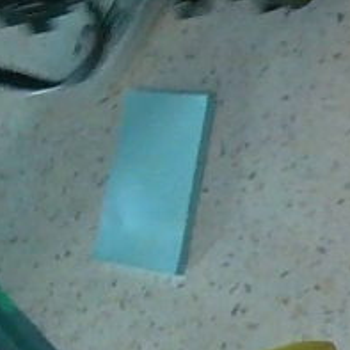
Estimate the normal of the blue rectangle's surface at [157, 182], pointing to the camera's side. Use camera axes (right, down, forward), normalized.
x=-0.77, y=-0.11, z=-0.63
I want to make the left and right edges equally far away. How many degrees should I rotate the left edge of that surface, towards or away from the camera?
Turn it 51° towards the camera
